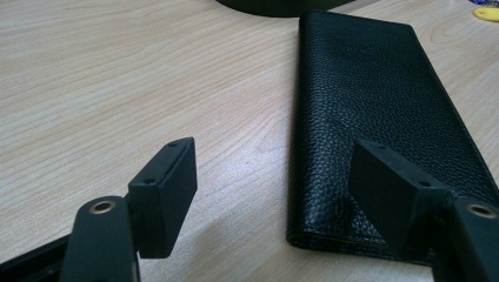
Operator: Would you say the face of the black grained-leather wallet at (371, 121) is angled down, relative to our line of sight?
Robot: no
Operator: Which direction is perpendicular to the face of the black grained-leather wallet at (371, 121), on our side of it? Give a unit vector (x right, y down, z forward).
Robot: [0.04, -0.60, -0.80]
